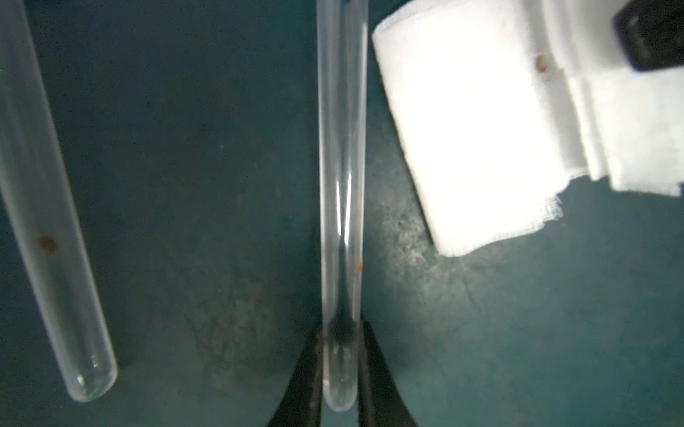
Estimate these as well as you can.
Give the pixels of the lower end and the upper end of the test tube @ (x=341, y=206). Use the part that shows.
(x=337, y=411) and (x=345, y=0)

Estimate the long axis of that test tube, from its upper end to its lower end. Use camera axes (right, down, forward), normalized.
(-0.02, 0.98, 0.20)

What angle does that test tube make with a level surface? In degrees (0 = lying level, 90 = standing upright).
1°.

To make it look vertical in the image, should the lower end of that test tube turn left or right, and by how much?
Turn it right by 1°.

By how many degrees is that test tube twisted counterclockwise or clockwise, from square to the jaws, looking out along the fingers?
Clockwise by 1°.

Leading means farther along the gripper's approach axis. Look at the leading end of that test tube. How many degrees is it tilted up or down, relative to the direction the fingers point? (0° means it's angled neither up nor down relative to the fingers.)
Up by 73°.

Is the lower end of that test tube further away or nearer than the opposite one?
Further away.

